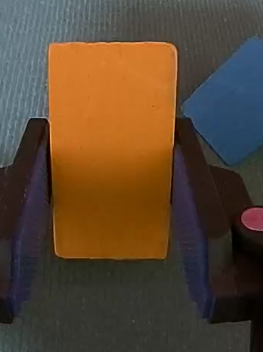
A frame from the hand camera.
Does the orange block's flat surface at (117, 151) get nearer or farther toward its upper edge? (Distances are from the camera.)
Nearer.
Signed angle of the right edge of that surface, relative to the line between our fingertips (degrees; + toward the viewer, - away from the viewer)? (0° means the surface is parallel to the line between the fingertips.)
2
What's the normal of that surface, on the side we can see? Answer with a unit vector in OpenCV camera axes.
(0.01, 0.43, -0.90)
